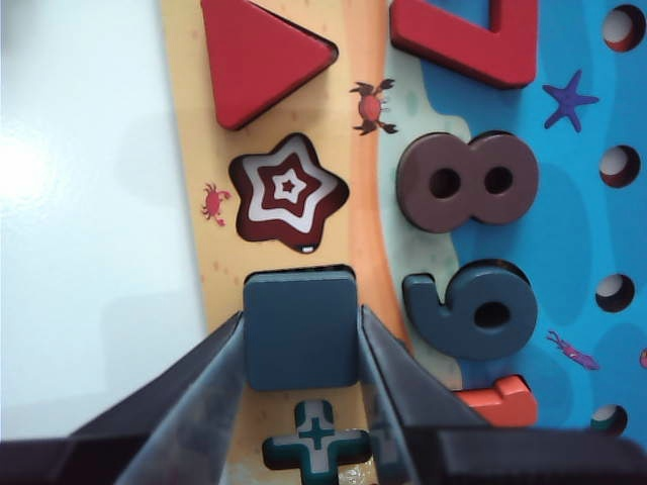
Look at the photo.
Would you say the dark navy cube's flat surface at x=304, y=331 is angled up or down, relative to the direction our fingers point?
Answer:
Up.
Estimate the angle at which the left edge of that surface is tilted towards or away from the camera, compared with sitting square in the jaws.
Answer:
Away from the camera by 1°.
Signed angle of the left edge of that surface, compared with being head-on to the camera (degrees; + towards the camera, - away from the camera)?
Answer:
-2
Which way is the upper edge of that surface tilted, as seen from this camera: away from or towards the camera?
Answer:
Towards the camera.
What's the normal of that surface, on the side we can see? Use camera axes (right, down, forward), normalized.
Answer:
x=0.00, y=0.10, z=-1.00
